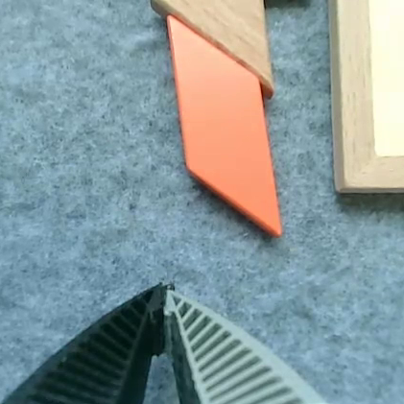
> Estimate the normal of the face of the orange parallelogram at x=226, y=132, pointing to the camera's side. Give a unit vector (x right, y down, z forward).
(0.01, -0.14, -0.99)
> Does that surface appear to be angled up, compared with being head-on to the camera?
yes
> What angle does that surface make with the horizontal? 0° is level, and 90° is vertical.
1 deg
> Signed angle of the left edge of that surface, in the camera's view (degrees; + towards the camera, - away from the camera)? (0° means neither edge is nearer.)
4
